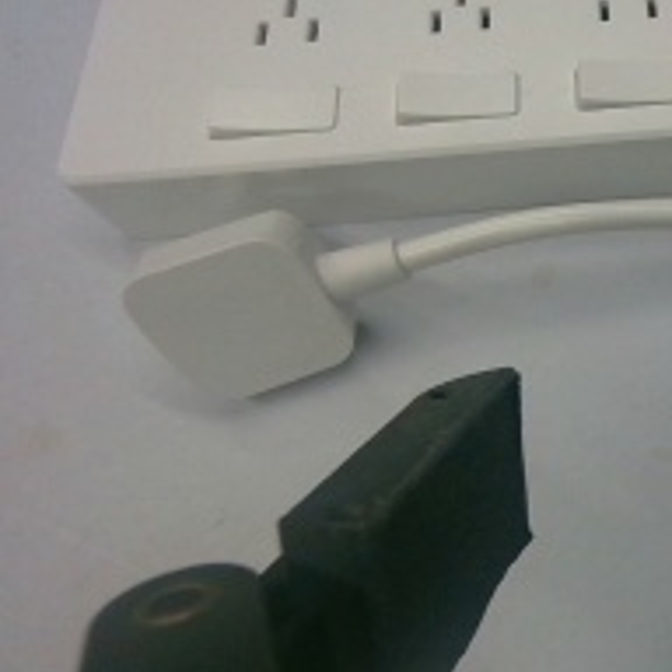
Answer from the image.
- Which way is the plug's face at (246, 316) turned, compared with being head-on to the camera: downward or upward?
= down
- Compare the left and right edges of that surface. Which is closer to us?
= right
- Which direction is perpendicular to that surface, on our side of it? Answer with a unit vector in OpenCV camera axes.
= x=-0.07, y=0.57, z=-0.82
